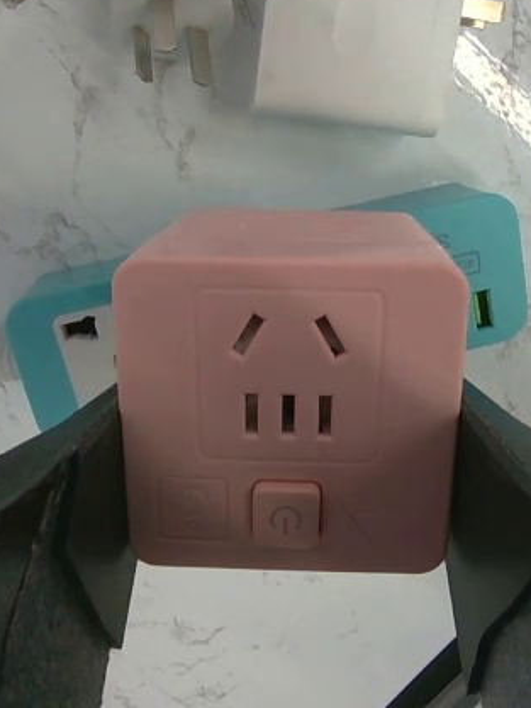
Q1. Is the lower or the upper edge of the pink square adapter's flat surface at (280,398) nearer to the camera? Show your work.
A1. Normal (right, down, forward): (-0.07, 0.29, -0.96)
Result: The upper edge

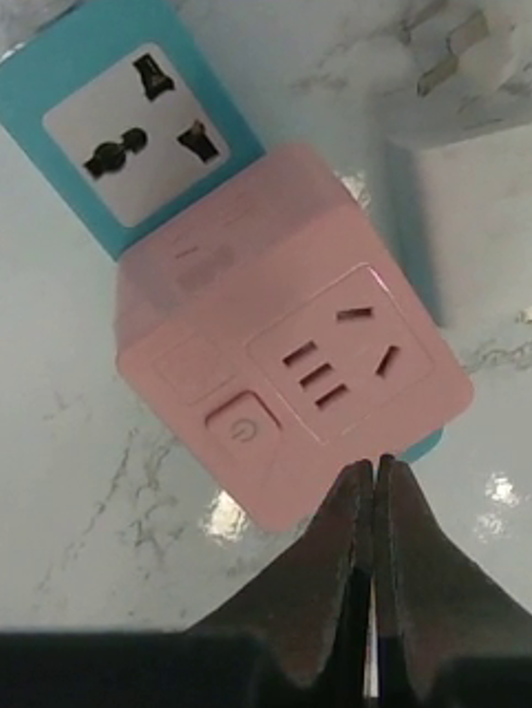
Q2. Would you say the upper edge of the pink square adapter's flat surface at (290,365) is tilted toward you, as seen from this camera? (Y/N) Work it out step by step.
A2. Normal (right, down, forward): (0.17, 0.39, -0.90)
Result: Y

